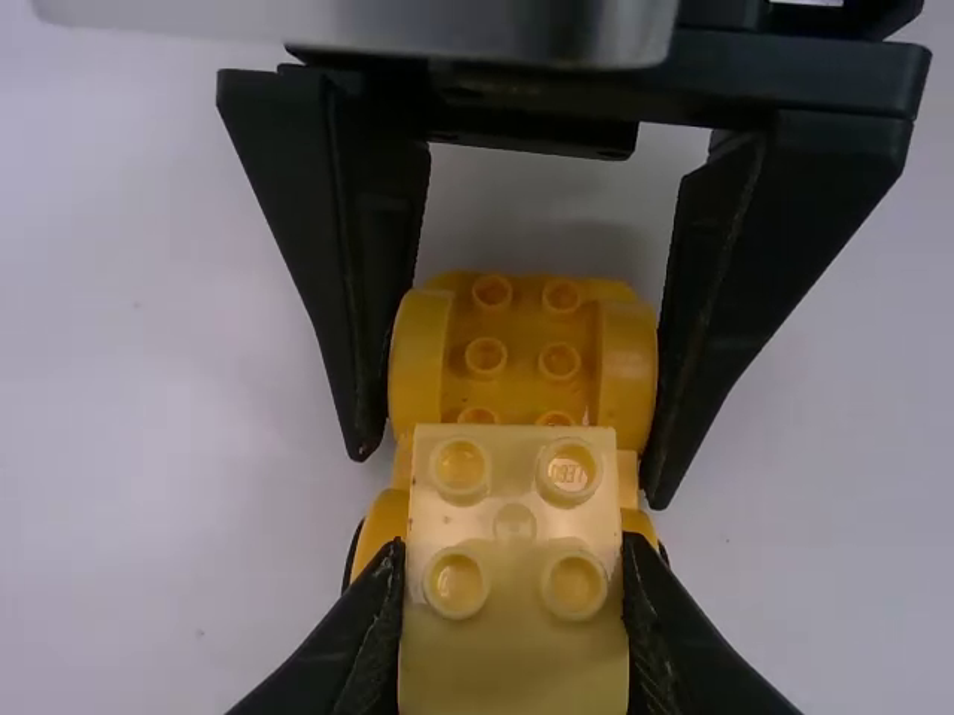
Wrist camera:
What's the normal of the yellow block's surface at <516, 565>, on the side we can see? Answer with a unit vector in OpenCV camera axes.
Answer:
[-0.02, -0.41, -0.91]
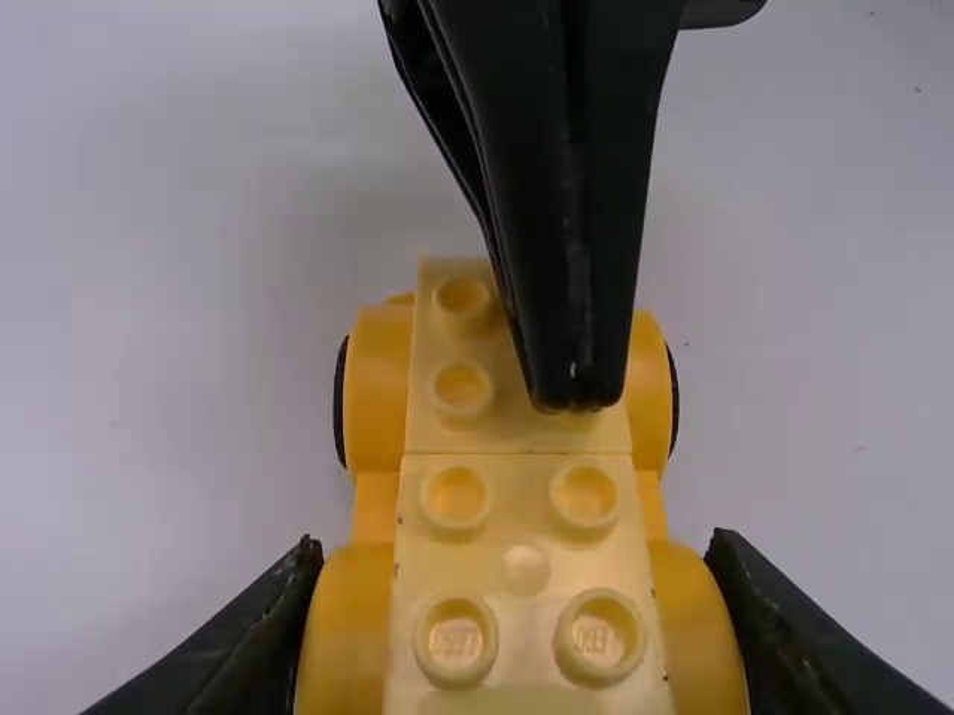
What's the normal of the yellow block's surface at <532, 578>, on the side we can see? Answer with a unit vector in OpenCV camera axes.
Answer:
[0.04, -0.56, -0.83]
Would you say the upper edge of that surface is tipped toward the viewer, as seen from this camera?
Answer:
No
